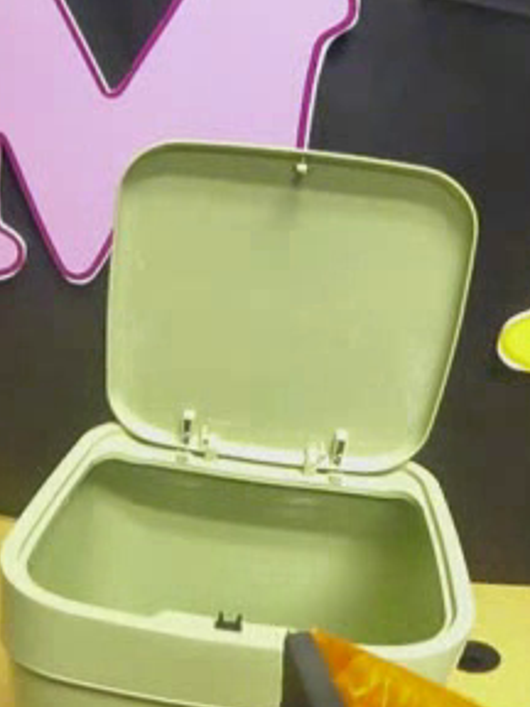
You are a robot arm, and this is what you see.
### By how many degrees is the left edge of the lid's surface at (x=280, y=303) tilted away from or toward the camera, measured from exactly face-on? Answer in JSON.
{"direction": "away", "degrees": 3}

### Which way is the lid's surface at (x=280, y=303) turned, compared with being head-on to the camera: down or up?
down

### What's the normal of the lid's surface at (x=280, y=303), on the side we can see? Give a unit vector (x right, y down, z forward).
(-0.07, 0.37, -0.93)

